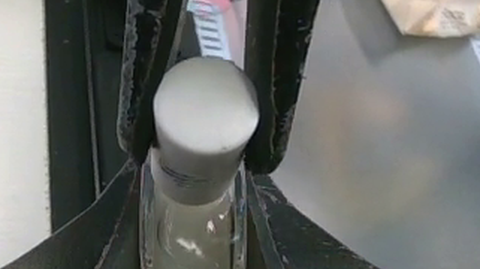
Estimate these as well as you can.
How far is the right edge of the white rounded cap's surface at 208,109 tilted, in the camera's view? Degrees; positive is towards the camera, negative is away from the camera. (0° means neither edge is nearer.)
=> -4
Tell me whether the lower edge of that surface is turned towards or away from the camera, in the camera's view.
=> towards the camera
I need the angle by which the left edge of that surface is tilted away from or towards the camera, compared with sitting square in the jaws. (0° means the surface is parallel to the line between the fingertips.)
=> 4 degrees towards the camera
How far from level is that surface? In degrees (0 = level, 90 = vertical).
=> 25 degrees
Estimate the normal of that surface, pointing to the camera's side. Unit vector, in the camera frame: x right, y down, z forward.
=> x=0.13, y=-0.20, z=-0.97
